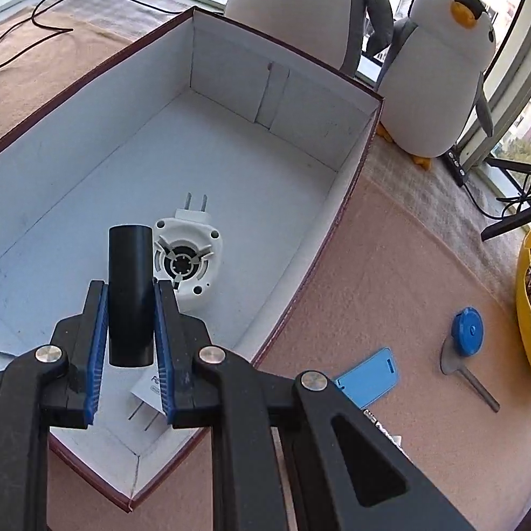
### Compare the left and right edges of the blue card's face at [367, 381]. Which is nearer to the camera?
The left edge

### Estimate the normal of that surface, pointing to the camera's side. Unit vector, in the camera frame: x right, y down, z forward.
[0.30, -0.35, -0.89]

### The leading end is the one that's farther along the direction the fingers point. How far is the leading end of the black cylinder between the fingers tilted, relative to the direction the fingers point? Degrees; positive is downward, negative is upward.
-65

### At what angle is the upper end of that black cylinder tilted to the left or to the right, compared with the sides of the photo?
0°

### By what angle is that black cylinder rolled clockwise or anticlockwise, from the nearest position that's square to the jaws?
0°

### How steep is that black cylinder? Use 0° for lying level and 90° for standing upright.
20°

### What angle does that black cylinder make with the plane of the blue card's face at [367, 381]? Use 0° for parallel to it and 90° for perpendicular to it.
20°

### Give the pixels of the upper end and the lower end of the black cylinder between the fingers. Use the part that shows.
[130, 224] and [130, 367]

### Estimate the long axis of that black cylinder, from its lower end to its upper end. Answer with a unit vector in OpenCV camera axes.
[-0.03, -1.00, -0.01]

